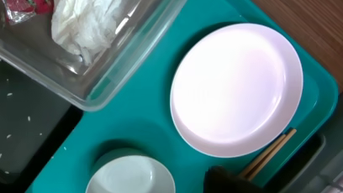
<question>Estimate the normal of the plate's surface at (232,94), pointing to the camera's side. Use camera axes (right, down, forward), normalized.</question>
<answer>[0.38, 0.28, -0.88]</answer>
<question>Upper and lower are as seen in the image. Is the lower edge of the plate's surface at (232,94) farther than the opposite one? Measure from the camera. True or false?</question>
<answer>True.</answer>
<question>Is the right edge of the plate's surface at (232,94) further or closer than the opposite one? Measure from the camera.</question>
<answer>Further.</answer>
